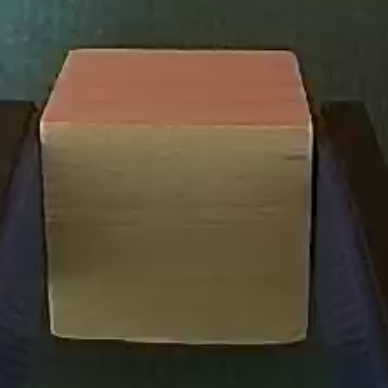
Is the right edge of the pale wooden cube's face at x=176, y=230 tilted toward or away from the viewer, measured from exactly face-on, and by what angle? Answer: 3° toward the viewer
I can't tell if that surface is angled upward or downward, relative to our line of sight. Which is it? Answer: downward
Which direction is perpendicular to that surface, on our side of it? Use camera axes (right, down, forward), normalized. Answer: (-0.03, 0.47, -0.88)
